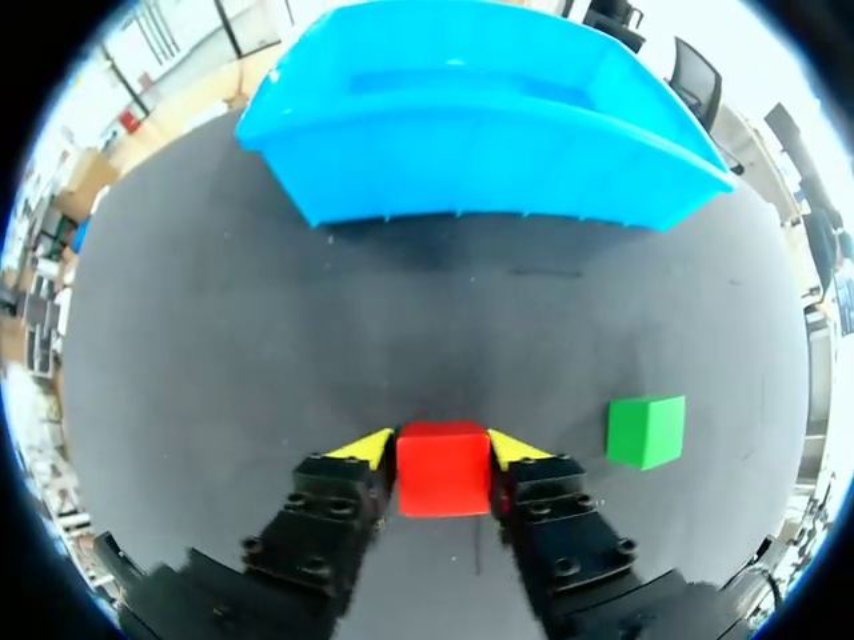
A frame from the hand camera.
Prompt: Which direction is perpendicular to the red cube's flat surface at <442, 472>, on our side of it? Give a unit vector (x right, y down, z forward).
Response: (-0.03, -0.20, -0.98)

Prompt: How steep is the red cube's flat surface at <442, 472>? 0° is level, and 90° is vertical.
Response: 3 degrees

